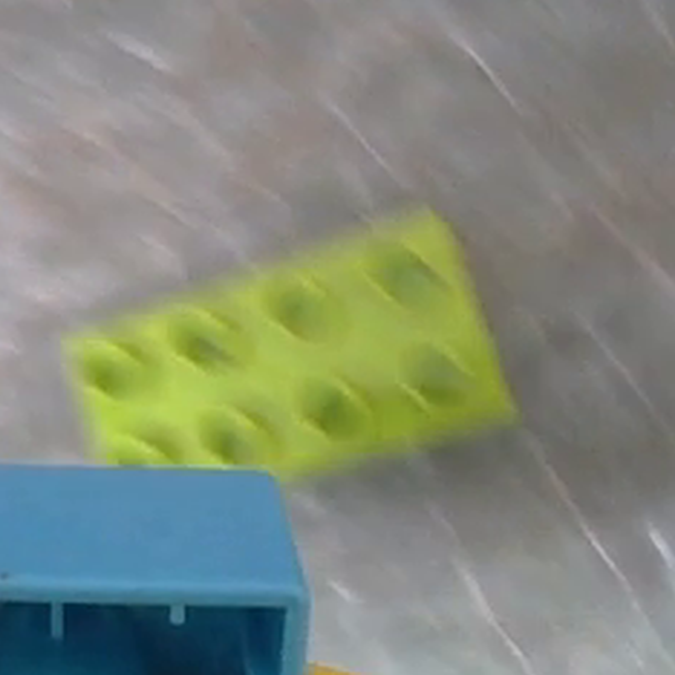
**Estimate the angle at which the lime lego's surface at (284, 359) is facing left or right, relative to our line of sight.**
left by 13°

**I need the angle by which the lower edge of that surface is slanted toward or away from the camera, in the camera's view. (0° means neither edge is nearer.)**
0°

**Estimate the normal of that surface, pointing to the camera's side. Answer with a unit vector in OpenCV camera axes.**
(-0.17, -0.02, -0.98)

